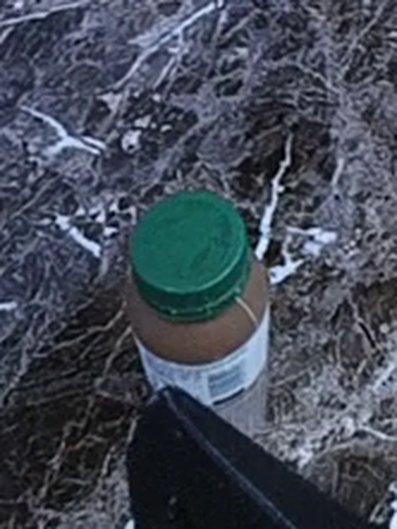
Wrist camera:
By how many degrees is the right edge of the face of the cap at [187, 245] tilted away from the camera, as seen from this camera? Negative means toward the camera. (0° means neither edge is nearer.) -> -8
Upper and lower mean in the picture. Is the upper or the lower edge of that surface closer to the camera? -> lower
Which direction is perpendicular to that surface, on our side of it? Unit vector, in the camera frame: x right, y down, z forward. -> [-0.11, -0.44, -0.89]
